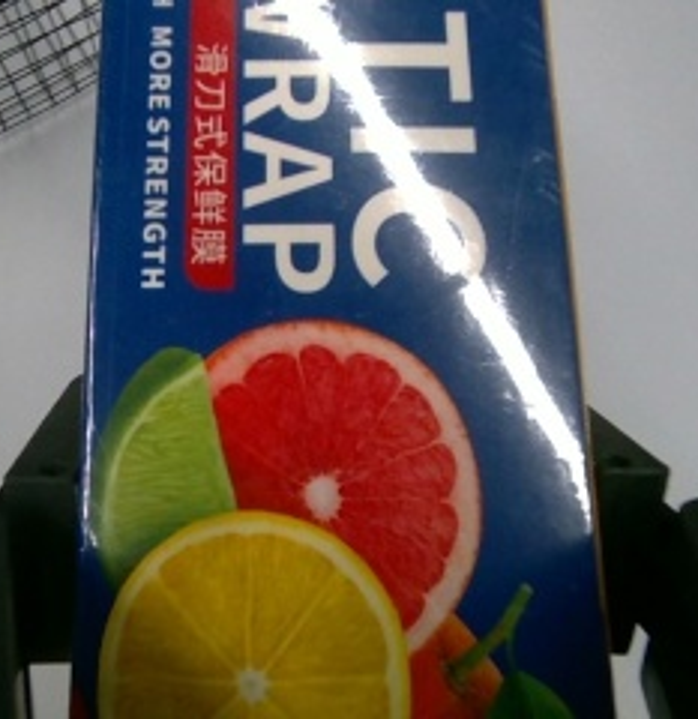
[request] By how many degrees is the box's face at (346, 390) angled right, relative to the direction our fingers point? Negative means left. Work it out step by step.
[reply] Normal (right, down, forward): (0.16, -0.15, -0.98)
Fingers: (-0.15, -0.31, 0.94)
Result: 0
